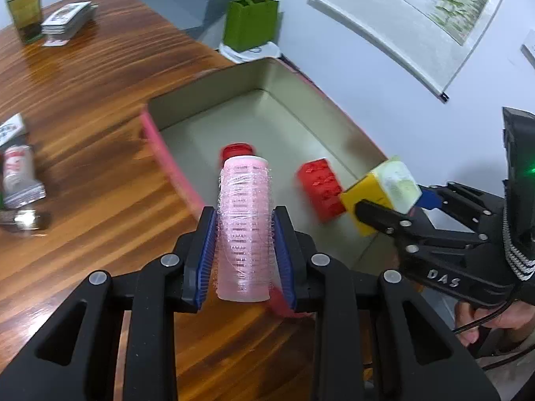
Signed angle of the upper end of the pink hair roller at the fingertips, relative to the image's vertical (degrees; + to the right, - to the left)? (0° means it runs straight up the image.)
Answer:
-1
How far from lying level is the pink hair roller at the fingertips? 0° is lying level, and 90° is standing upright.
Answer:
8°
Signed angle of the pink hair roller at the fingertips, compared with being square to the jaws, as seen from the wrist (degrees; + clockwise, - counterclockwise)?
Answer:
-1
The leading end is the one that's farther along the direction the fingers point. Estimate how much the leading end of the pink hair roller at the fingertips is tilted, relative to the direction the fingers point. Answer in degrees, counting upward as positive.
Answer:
49
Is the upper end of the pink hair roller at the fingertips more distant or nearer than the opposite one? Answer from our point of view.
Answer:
more distant
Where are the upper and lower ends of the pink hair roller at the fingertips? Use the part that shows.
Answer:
(243,155) and (244,301)
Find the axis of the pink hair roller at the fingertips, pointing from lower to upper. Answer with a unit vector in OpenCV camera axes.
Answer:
x=-0.04, y=-0.97, z=0.25
